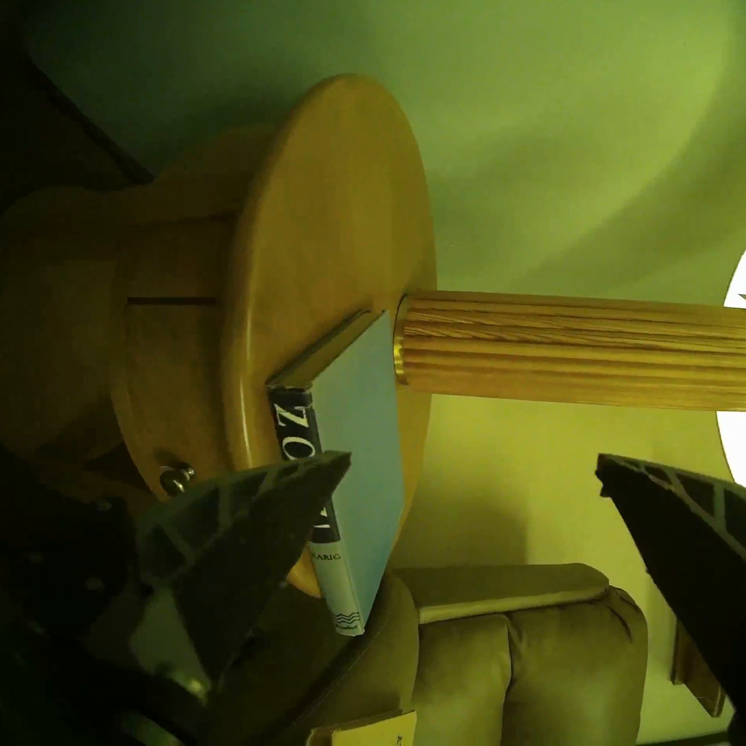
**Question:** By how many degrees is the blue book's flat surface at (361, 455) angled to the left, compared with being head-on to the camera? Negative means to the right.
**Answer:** -70

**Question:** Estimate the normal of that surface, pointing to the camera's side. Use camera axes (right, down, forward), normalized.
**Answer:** (0.94, 0.05, -0.33)

